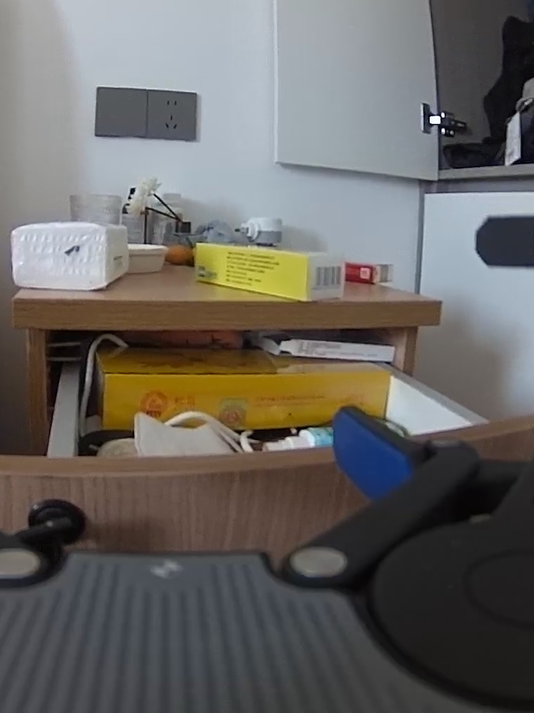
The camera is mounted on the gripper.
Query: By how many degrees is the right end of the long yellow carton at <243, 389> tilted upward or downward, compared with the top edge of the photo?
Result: downward by 4°
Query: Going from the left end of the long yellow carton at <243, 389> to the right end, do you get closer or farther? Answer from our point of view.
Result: farther
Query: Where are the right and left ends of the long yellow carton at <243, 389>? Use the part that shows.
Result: <390, 397> and <96, 375>
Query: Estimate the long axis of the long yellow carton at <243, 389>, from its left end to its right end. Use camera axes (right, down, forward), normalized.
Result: x=0.92, y=0.09, z=0.38
